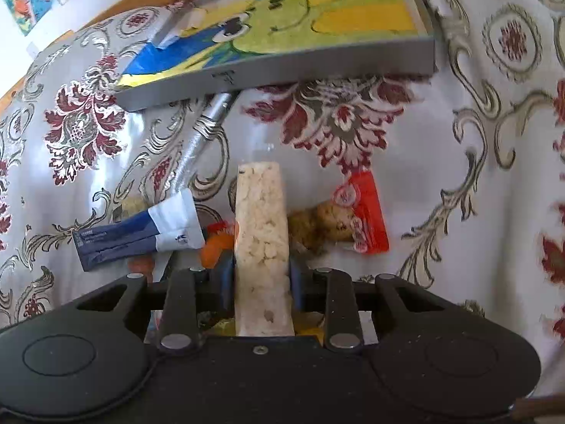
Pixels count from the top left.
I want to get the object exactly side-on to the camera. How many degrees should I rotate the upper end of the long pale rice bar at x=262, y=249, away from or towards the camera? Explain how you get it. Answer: Ends: upper x=258, y=162; lower x=266, y=336
Axis, lower to upper (right, down, forward): (-0.08, -0.77, 0.63)
Result: turn it towards the camera by 35°
